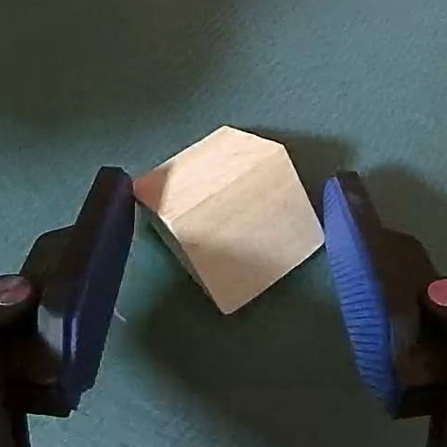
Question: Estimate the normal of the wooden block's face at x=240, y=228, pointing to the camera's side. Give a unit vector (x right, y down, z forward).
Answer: [0.37, 0.31, -0.88]

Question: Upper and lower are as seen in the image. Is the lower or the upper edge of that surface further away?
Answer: lower

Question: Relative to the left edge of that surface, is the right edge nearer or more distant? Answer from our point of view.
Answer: more distant

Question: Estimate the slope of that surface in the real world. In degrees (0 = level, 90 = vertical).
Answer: 45 degrees

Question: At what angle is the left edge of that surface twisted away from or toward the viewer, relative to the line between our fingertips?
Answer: 22 degrees toward

